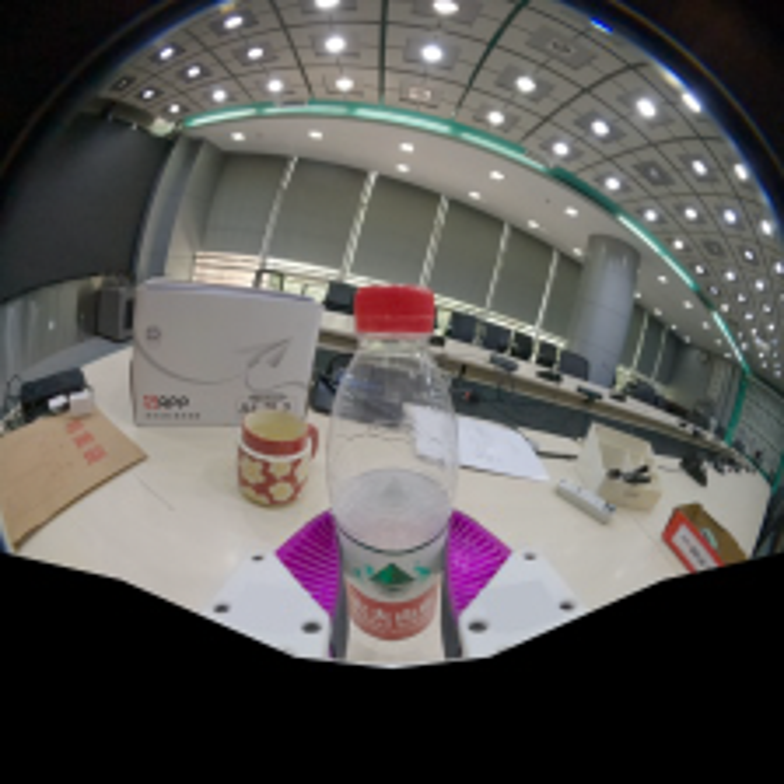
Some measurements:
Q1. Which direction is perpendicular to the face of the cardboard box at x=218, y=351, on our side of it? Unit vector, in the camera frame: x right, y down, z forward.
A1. x=0.55, y=0.41, z=-0.73

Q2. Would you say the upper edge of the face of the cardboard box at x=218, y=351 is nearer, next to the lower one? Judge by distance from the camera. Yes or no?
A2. yes

